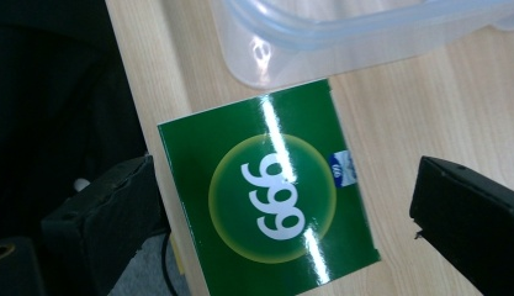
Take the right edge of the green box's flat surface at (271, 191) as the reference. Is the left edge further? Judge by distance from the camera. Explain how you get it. Normal (right, down, forward): [0.11, -0.04, -0.99]
Result: no
